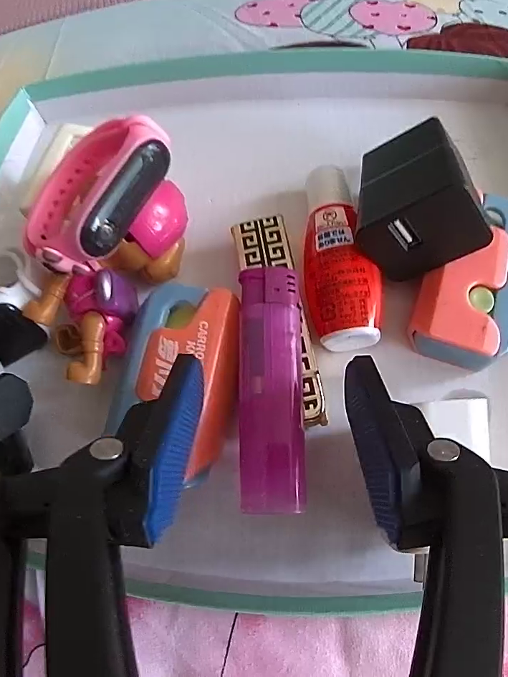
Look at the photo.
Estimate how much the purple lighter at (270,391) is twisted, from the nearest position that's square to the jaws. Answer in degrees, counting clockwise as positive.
-1
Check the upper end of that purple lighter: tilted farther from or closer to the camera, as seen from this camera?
Farther.
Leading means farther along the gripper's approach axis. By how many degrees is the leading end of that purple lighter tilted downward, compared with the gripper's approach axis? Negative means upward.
-48
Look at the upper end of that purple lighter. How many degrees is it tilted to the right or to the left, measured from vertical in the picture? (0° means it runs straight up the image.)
1 degree left.
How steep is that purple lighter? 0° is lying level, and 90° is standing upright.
4 degrees.
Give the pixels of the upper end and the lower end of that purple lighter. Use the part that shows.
(268,266) and (273,515)
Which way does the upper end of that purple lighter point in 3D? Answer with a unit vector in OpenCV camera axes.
(-0.01, -0.96, 0.27)
